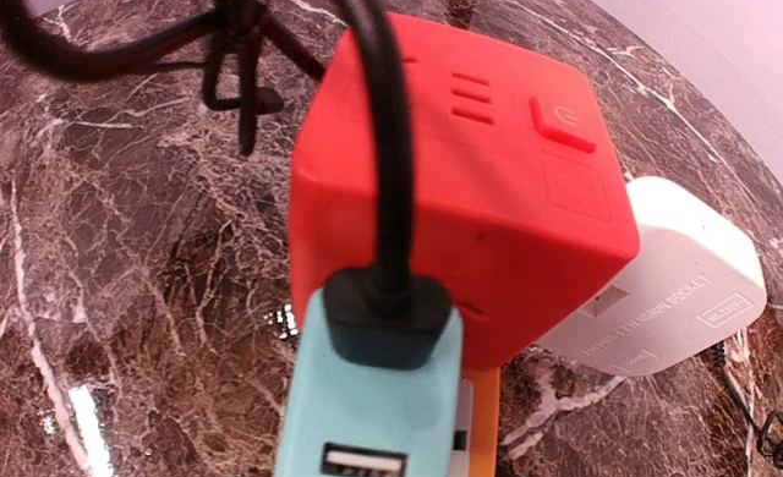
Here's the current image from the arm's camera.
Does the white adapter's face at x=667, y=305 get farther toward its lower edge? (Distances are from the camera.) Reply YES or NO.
YES

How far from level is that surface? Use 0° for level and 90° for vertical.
89 degrees

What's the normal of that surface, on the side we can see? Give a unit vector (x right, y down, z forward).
x=-0.31, y=0.75, z=-0.58

